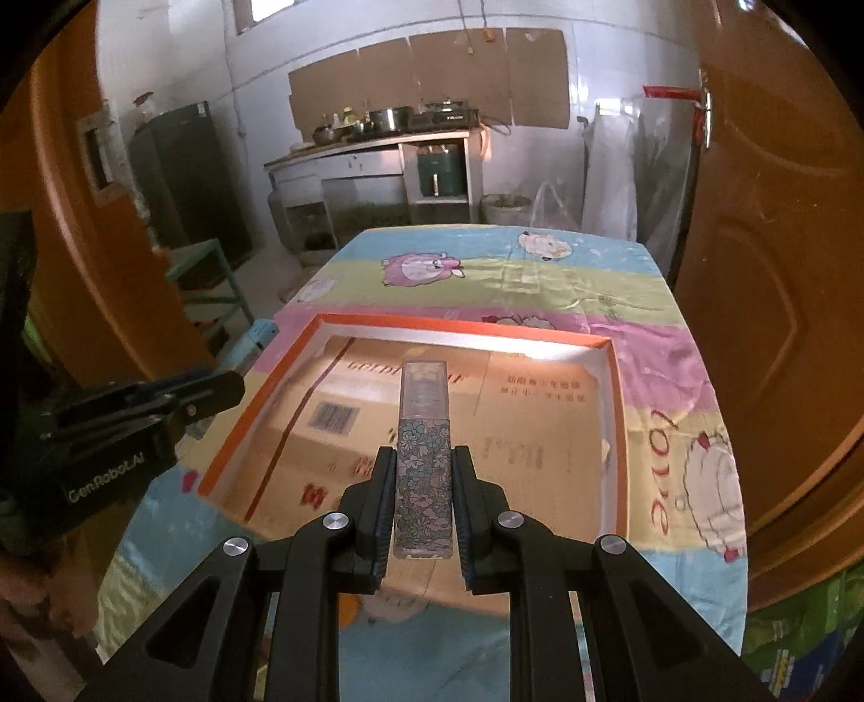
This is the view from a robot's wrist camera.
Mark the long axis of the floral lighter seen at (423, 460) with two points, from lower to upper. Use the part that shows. (425, 559) and (422, 360)
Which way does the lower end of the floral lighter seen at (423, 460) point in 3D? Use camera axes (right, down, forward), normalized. [0.03, 0.74, -0.67]
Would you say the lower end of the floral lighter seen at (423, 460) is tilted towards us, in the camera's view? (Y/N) Y
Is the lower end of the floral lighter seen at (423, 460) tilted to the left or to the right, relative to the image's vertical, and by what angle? to the right by 1 deg
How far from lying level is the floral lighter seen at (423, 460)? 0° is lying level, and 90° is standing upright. 6 deg
